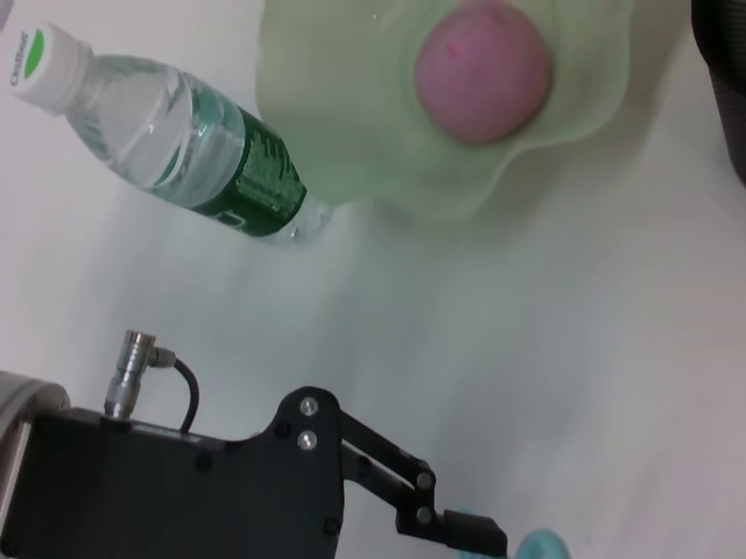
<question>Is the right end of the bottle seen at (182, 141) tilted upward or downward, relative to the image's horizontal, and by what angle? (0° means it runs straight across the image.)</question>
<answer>down by 31°</answer>
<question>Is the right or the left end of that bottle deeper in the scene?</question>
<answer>right</answer>
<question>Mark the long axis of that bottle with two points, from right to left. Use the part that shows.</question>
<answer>(323, 227) and (17, 40)</answer>
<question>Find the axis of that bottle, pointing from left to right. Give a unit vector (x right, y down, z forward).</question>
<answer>x=0.61, y=0.35, z=0.72</answer>
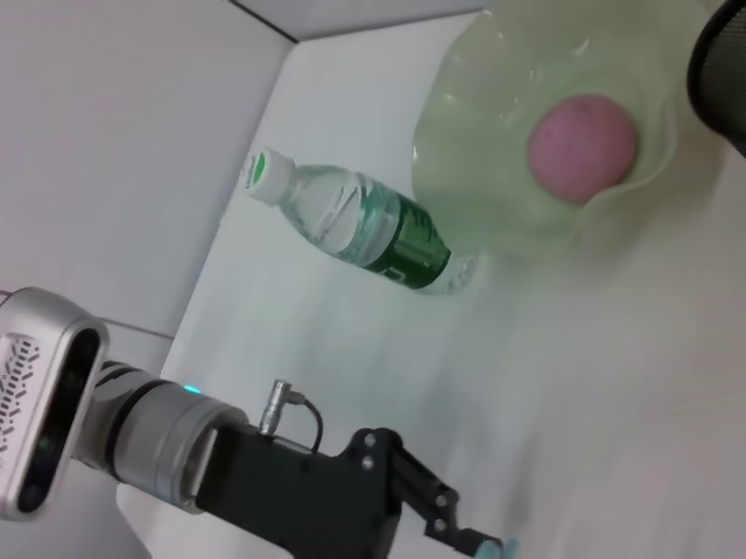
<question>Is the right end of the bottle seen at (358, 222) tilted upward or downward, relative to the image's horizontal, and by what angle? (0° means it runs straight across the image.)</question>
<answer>down by 30°</answer>
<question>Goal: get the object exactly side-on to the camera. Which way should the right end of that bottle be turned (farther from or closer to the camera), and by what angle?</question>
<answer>turn it closer to the camera by 25°</answer>
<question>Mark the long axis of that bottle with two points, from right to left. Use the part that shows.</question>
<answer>(465, 285) and (248, 157)</answer>
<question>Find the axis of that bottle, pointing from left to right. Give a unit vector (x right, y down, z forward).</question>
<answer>x=0.78, y=0.42, z=0.46</answer>
